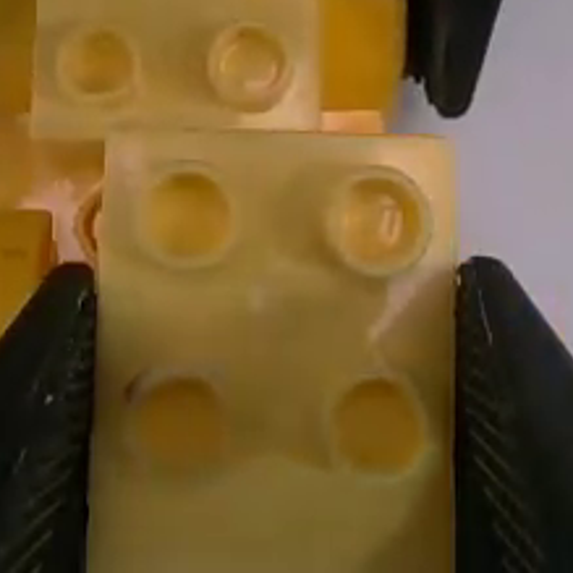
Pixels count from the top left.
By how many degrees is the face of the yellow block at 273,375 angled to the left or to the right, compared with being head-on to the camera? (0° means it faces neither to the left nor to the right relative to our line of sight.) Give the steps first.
Normal (right, down, forward): x=0.02, y=0.03, z=-1.00
Result: right by 1 deg

